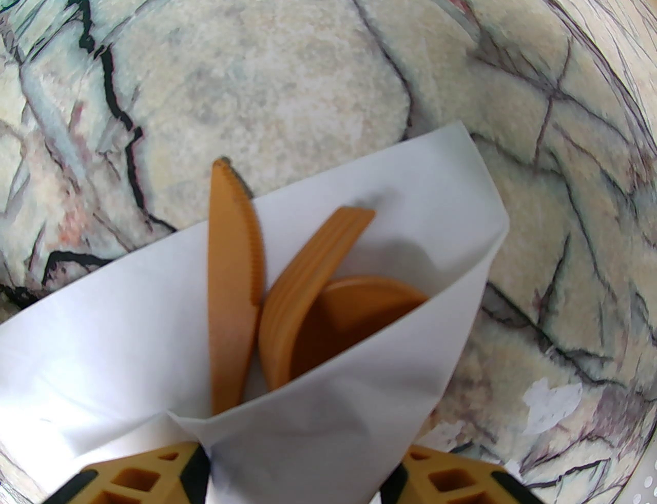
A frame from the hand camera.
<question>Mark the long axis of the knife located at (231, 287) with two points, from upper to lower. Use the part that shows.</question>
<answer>(237, 158) and (233, 414)</answer>
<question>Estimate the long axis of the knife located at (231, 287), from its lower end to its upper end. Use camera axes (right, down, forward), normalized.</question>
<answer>(0.03, -1.00, 0.01)</answer>
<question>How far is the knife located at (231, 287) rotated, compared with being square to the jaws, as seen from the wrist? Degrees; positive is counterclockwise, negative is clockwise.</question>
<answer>-3</answer>
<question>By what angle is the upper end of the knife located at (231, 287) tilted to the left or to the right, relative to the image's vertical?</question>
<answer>right by 1°</answer>
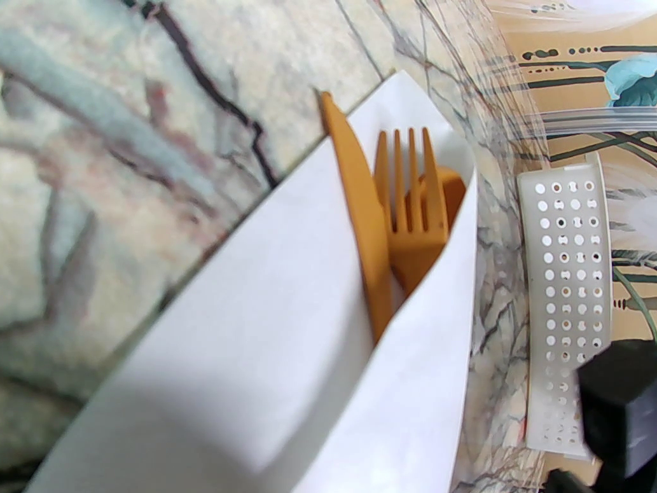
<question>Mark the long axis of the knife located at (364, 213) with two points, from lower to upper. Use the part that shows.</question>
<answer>(389, 340) and (333, 90)</answer>
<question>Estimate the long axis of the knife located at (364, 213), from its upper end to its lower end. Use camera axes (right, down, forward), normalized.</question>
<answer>(0.22, 0.97, 0.11)</answer>
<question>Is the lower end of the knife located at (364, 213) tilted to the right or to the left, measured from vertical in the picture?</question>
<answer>right</answer>
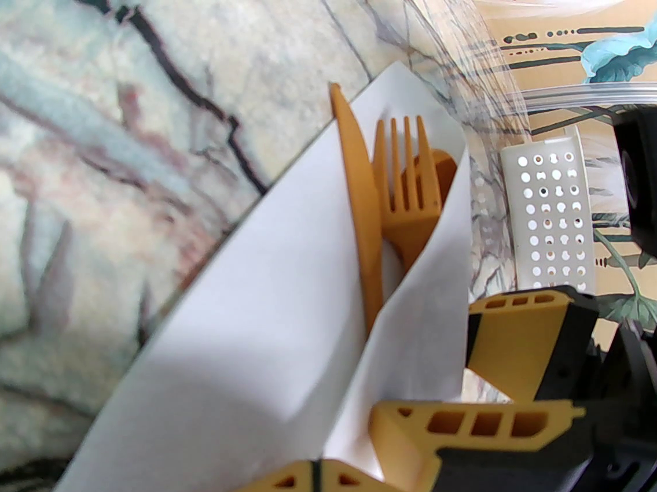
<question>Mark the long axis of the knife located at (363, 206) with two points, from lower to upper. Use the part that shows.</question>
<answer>(379, 333) and (342, 82)</answer>
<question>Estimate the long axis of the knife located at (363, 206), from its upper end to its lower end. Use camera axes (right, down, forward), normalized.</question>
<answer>(0.14, 0.99, 0.01)</answer>
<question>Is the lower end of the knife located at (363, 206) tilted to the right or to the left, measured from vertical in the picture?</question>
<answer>right</answer>
